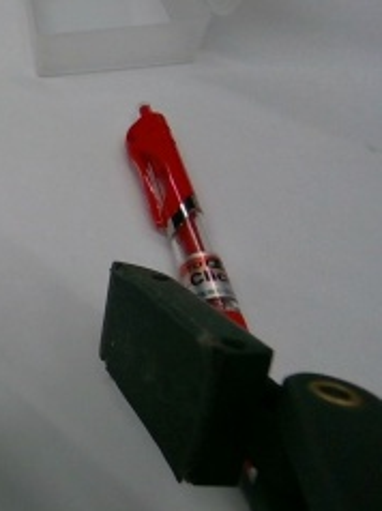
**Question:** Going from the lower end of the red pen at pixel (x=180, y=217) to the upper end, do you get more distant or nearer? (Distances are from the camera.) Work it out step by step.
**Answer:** Ends: upper (x=135, y=109); lower (x=227, y=331)
Axis, lower to upper (right, down, forward): (-0.29, -0.80, 0.52)
Result: more distant

